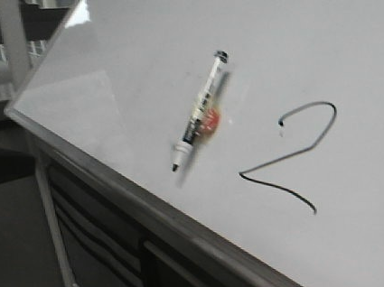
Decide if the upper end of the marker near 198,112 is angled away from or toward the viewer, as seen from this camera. Away.
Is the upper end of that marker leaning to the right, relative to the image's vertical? Yes.
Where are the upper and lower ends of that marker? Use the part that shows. 223,51 and 174,171
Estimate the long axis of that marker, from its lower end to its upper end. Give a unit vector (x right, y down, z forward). x=0.37, y=-0.90, z=0.24
